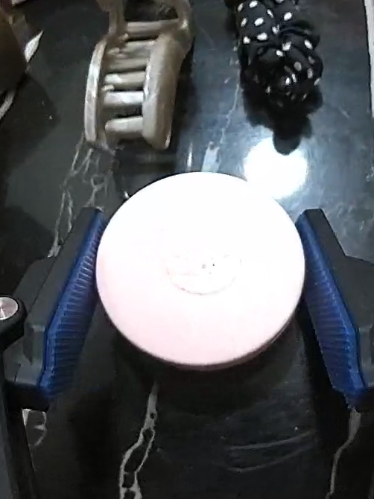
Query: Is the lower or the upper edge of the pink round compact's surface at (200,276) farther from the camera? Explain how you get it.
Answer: Normal (right, down, forward): (-0.04, -0.32, -0.95)
Result: The upper edge.
